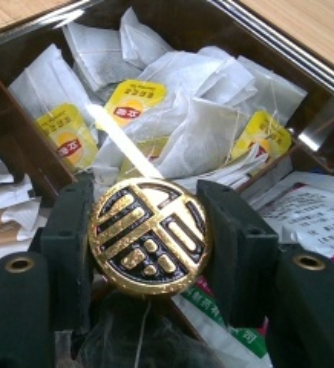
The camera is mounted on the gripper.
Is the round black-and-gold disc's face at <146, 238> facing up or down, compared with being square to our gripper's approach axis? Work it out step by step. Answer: Normal (right, down, forward): [0.09, -0.42, -0.91]
Fingers: [-0.14, -0.31, 0.94]
Result: up
